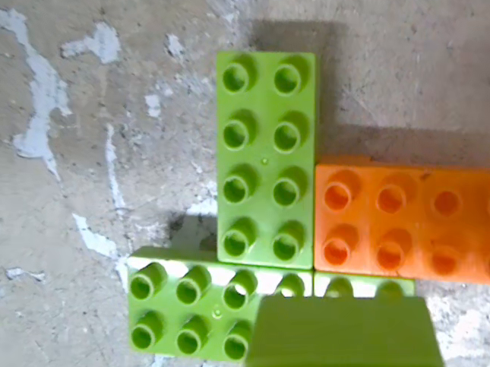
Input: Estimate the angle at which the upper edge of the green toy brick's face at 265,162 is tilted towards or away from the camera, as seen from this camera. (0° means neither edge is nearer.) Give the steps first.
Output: Normal (right, down, forward): (-0.32, 0.22, -0.92)
Result: Towards by 11°
